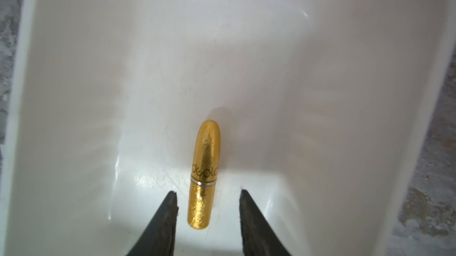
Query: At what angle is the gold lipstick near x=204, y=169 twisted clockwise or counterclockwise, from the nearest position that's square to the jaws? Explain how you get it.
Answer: Ends: upper x=210, y=119; lower x=198, y=229
Axis, lower to upper (right, down, forward): [0.12, -0.98, -0.13]
Fingers: [-0.08, -0.55, 0.83]
Result: Clockwise by 7°
